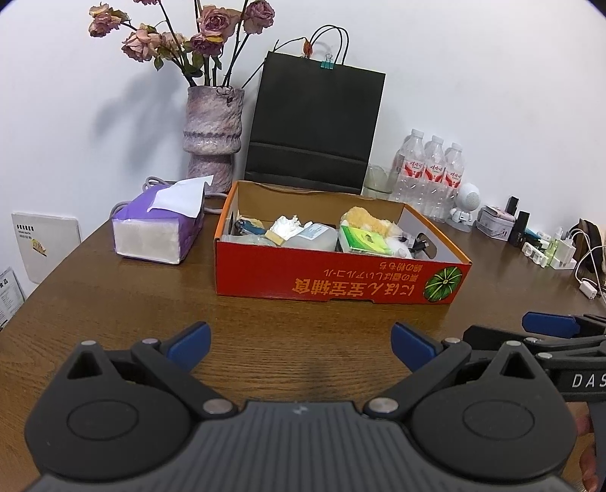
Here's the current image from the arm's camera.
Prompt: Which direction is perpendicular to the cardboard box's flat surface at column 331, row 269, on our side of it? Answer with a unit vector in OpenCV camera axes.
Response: [0.11, 0.52, -0.85]

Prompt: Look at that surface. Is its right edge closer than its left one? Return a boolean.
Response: false

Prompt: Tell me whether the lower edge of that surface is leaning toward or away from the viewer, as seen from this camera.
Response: away

